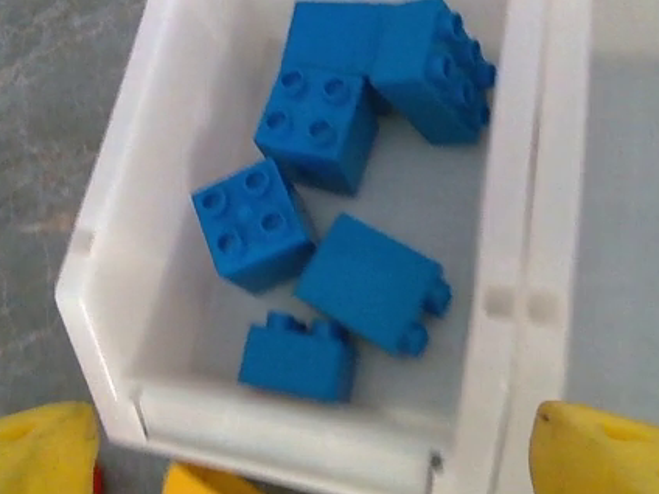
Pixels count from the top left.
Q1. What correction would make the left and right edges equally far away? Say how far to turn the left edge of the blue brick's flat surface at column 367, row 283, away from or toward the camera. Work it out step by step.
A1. Normal (right, down, forward): (-0.20, -0.22, -0.95)
Result: Turn it toward the camera by 8°

